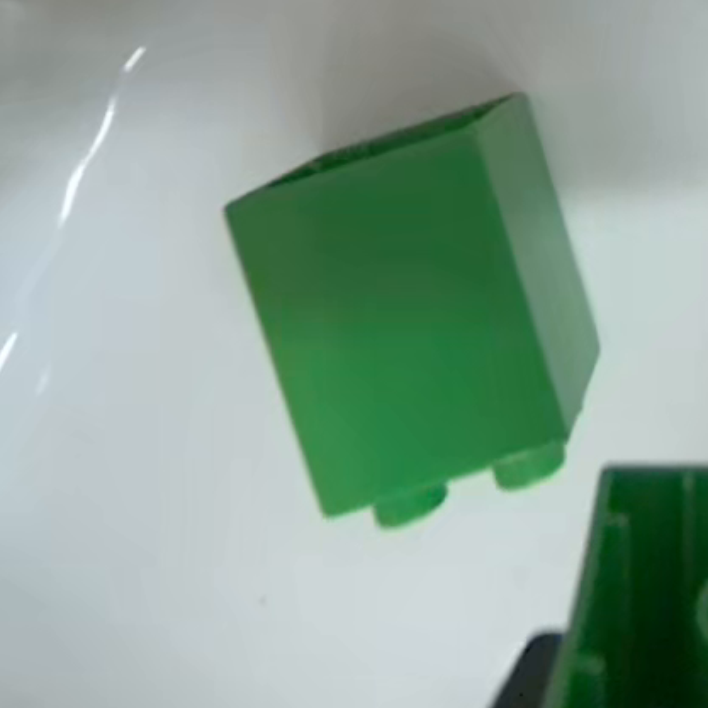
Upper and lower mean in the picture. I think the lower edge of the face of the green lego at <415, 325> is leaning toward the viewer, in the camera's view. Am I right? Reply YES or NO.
NO

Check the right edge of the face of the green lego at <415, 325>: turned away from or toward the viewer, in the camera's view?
Toward

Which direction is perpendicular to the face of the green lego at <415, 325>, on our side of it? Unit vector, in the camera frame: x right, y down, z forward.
(-0.31, 0.34, -0.89)

